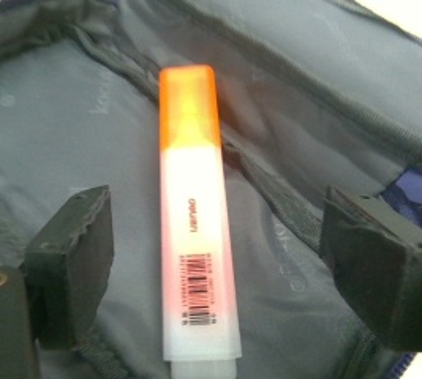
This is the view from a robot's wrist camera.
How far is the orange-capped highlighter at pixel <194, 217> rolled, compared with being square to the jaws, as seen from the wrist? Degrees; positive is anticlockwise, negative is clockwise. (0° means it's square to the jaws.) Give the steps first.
Ends: upper <187, 67>; lower <203, 378>
Axis, lower to upper (right, down, forward): [-0.07, -0.94, 0.34]
Fingers: [-0.07, -0.31, 0.95]
Result: 3
